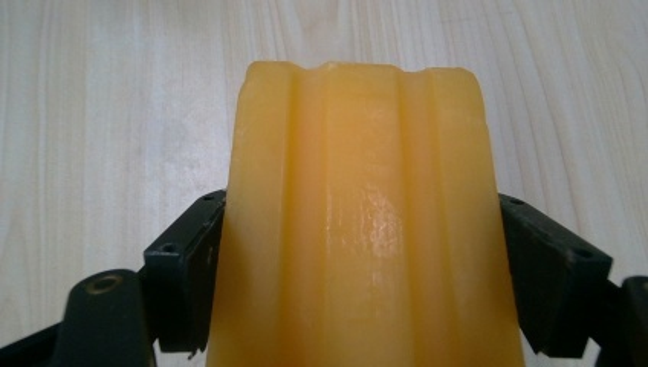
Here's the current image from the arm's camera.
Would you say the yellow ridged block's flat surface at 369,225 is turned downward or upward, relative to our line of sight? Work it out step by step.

Normal (right, down, forward): [-0.01, -0.27, -0.96]
Result: Up.

